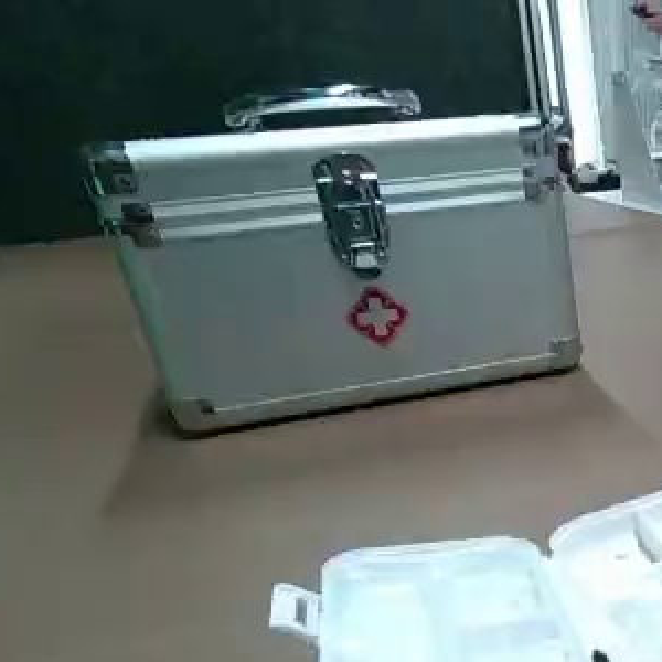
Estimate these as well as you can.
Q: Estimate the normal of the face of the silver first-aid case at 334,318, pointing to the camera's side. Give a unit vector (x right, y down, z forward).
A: [0.02, 0.20, -0.98]
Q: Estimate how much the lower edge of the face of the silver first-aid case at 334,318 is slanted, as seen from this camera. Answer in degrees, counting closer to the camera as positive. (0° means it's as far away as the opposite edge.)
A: -11
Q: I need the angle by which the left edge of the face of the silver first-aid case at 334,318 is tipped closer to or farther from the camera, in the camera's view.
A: 2 deg closer
